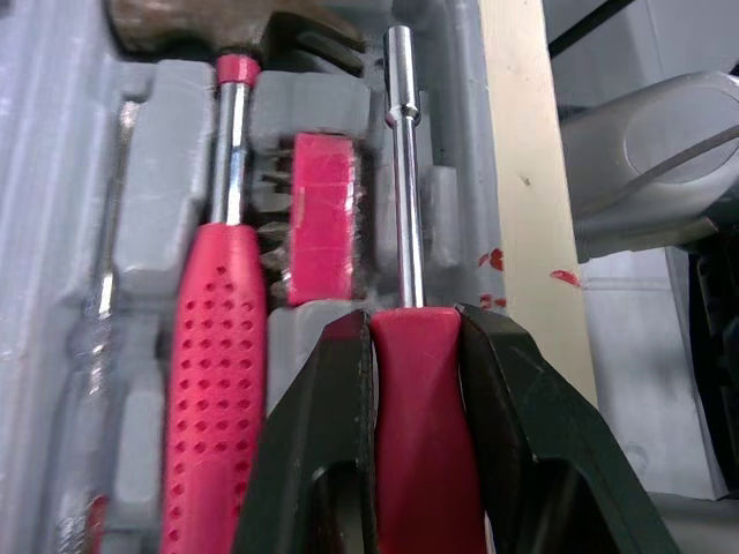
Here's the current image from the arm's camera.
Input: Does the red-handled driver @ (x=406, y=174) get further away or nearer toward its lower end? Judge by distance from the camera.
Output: Nearer.
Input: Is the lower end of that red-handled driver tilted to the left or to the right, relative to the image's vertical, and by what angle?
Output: 3 deg right.
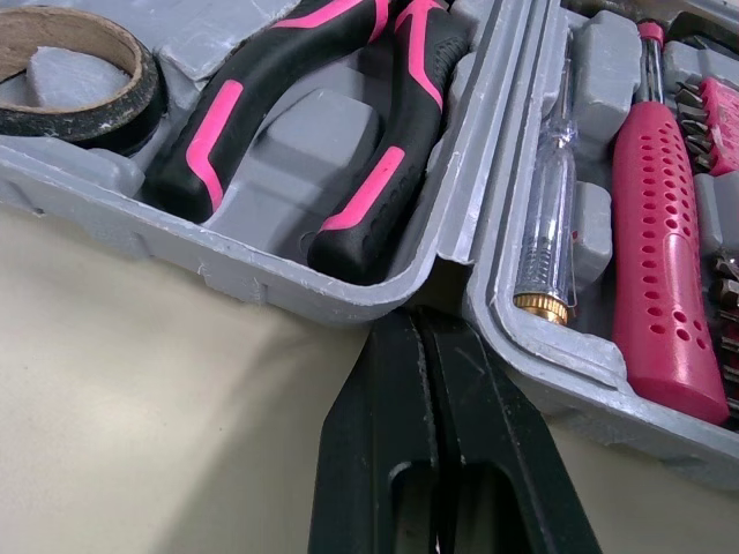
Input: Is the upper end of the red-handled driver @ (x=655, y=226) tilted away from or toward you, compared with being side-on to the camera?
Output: Away.
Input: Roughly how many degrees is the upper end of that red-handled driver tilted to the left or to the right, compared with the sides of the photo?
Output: 4 deg left.
